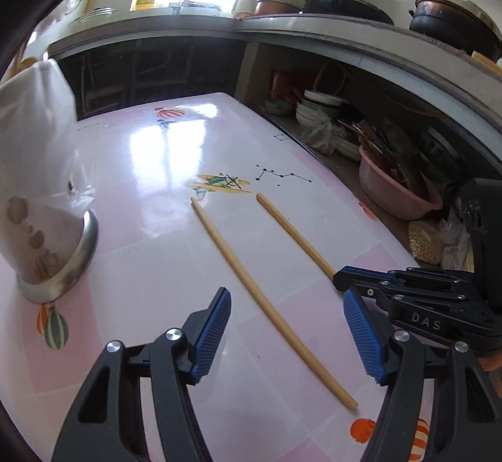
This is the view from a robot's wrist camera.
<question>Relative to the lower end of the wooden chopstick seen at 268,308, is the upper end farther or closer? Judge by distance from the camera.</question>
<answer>farther</answer>
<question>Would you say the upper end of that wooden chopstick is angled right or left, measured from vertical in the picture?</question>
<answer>left</answer>
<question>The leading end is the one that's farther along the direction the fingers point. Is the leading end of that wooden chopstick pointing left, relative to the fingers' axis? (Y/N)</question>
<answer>Y</answer>
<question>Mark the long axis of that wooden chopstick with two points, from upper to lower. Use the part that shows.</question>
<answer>191,198 and 356,408</answer>
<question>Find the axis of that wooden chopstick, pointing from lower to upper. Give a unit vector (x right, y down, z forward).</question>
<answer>(-0.55, -0.67, 0.49)</answer>
